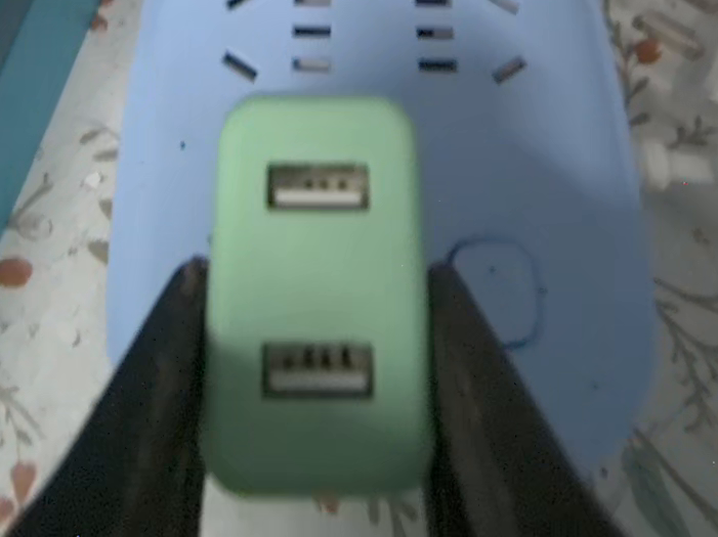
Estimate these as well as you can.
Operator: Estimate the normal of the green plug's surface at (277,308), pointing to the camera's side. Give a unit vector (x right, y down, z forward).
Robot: x=0.06, y=0.03, z=-1.00
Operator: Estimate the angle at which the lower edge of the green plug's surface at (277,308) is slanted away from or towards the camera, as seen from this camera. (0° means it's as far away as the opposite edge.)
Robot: 4° away
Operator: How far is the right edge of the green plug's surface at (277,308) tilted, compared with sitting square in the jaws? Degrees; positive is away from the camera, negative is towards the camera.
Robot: 0
